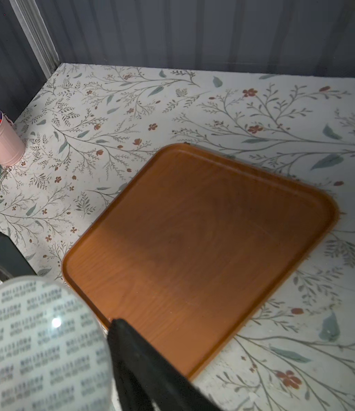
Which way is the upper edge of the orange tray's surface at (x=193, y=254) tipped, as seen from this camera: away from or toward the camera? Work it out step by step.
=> Normal (right, down, forward): x=-0.04, y=-0.46, z=-0.89
Result: away from the camera
